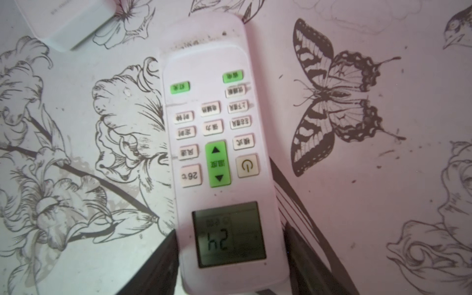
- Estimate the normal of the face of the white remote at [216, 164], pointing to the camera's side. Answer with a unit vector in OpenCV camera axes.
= (-0.06, -0.10, -0.99)
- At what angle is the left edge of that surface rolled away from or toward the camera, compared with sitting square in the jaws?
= Away by 6 deg
